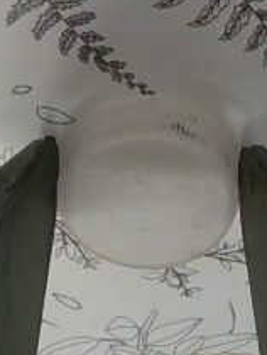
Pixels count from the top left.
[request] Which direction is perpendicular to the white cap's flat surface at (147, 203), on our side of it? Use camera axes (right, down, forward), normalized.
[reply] (-0.06, 0.57, -0.82)
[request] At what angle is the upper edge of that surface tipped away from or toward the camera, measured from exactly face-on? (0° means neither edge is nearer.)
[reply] toward by 37°
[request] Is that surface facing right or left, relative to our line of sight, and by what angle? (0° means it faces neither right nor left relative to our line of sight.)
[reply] left by 3°
